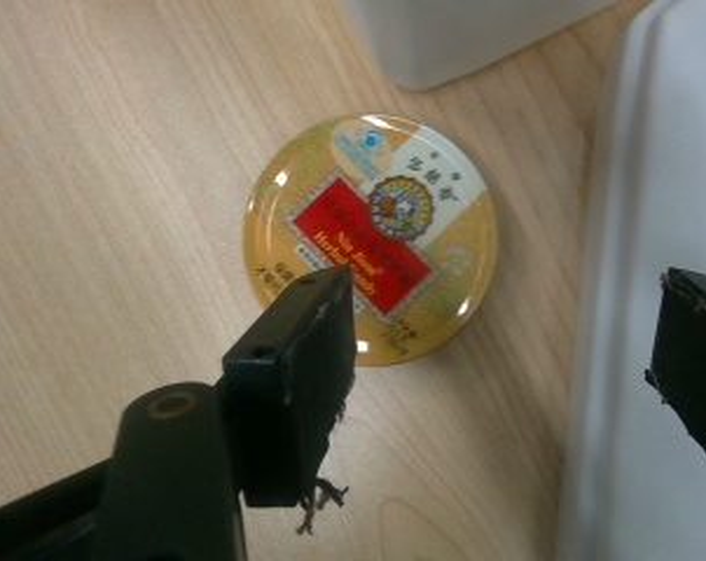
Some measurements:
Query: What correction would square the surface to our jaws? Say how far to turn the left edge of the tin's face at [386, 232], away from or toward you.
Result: turn it away from me by 2°
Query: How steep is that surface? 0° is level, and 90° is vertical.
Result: 0°
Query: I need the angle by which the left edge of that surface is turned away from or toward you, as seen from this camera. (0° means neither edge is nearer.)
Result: away from me by 6°
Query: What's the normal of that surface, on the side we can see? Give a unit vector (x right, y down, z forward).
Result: x=-0.16, y=-0.03, z=-0.99
